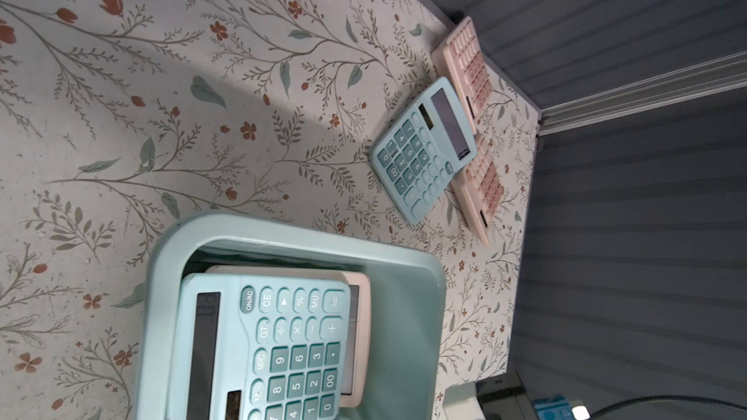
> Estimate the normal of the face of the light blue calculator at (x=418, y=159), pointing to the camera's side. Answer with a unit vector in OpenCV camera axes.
[0.61, 0.05, -0.79]
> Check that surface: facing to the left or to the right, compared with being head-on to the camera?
Right.
